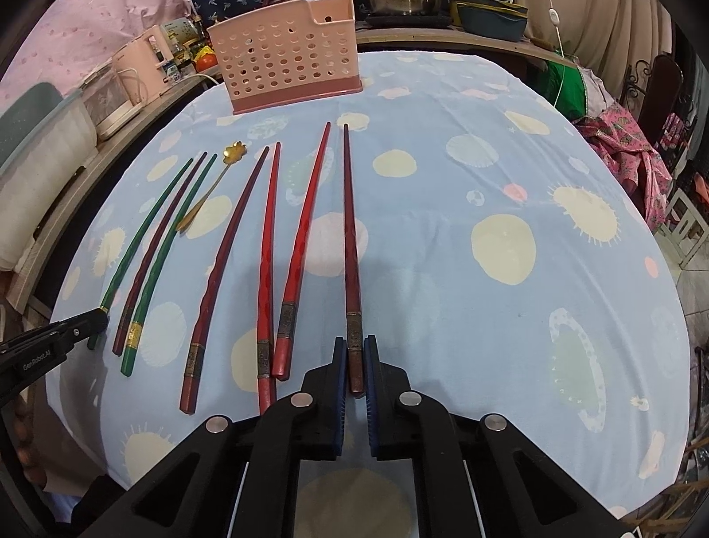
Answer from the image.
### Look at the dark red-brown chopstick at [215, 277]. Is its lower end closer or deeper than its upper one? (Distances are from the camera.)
closer

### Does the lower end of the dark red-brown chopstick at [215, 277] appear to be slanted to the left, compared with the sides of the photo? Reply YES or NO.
YES

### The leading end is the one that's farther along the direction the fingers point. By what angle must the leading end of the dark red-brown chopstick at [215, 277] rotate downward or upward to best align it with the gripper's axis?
turn it downward by 43 deg

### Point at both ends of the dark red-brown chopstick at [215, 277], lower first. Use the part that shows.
[186, 413] and [267, 146]

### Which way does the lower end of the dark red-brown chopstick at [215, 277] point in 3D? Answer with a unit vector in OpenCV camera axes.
(-0.01, 0.82, -0.57)

